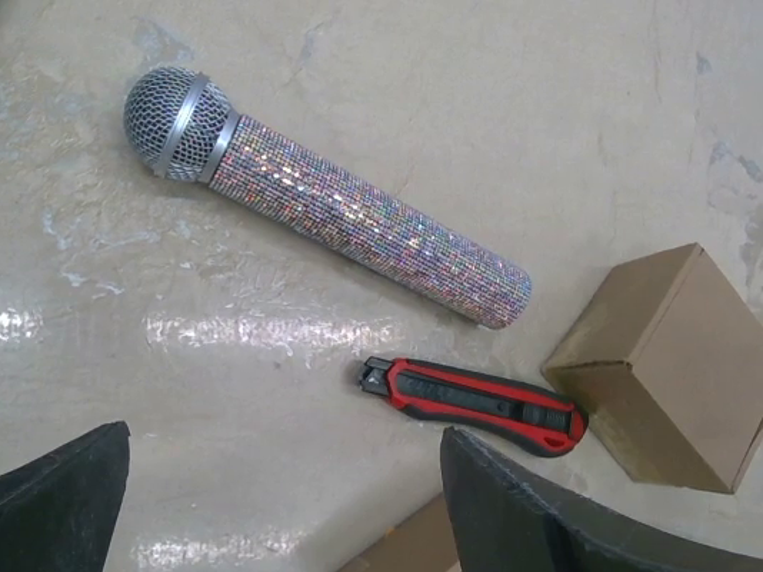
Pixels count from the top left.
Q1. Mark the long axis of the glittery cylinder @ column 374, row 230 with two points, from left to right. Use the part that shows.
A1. column 226, row 148 and column 521, row 312

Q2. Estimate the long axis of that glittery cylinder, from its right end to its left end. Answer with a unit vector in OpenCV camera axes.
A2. x=-0.82, y=-0.44, z=-0.36

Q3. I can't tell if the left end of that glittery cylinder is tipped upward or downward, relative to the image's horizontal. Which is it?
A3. Up

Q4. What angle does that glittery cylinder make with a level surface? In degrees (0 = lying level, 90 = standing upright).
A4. 2 deg

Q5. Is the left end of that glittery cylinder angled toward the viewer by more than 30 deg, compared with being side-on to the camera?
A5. No

